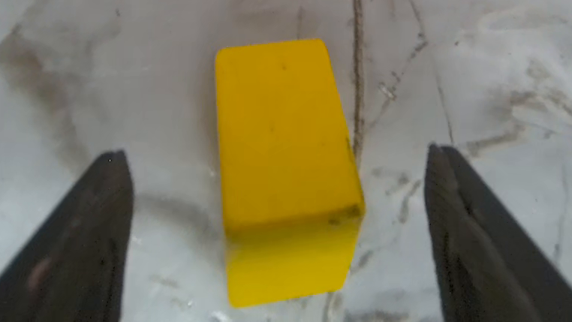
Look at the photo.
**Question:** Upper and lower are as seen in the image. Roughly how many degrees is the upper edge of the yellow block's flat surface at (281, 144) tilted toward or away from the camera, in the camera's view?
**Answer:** away by 22°

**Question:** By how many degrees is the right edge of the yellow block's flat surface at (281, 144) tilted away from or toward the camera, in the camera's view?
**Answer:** away by 3°

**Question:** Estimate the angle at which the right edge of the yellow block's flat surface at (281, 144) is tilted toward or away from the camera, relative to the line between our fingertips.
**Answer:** away by 3°

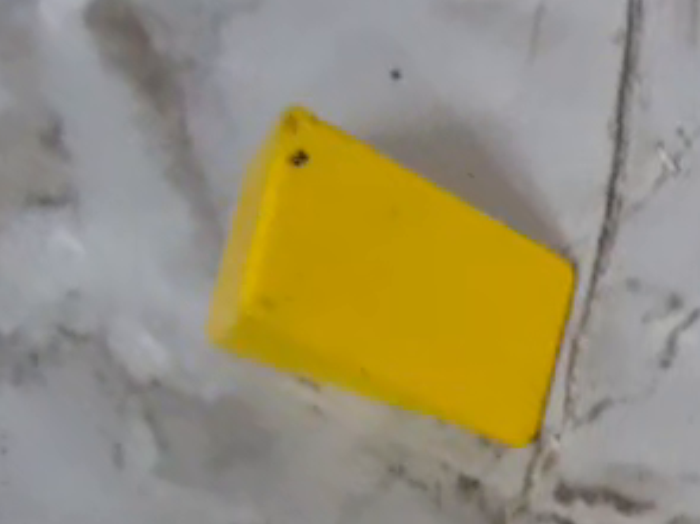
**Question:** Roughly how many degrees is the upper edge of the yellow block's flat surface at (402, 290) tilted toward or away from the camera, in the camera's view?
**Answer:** away by 9°

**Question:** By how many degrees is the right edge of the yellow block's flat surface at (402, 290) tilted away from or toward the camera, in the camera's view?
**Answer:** away by 13°

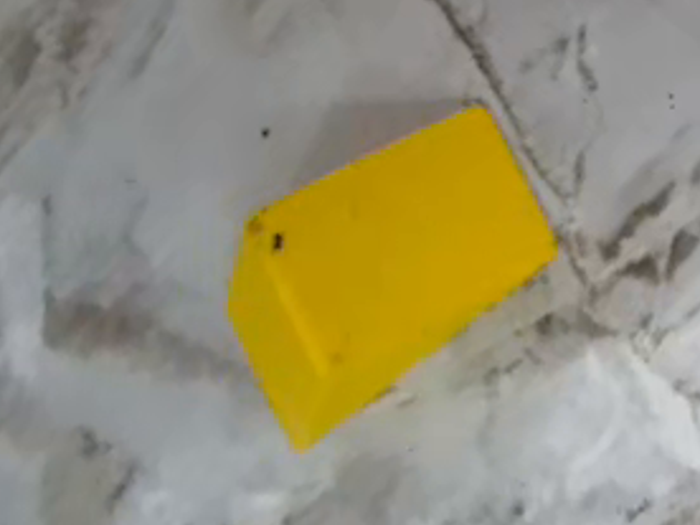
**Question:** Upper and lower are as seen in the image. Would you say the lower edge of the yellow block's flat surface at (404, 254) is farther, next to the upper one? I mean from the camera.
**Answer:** nope

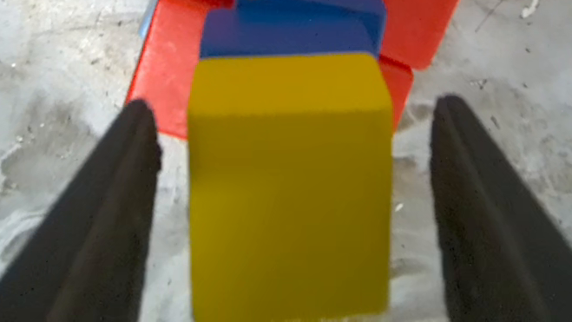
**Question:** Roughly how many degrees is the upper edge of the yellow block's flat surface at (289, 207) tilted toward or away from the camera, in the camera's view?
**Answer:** toward by 37°

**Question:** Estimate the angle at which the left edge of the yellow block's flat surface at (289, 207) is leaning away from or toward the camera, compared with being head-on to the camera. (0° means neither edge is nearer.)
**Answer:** toward by 4°

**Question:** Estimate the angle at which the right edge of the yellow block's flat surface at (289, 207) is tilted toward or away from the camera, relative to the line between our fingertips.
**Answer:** away by 3°

